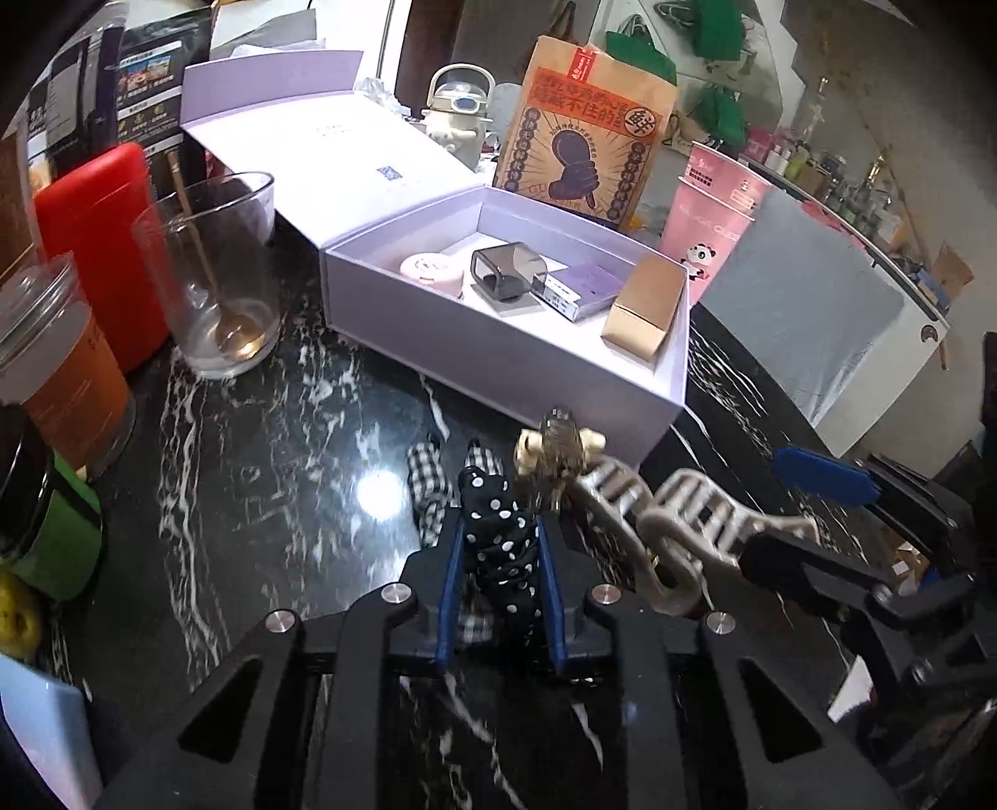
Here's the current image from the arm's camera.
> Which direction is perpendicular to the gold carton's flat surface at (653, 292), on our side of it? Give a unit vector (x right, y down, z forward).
x=0.10, y=-0.54, z=-0.83
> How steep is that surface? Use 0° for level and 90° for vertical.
11 degrees
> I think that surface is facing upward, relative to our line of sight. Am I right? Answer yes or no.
Yes
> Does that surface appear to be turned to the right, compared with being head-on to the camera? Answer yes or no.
Yes
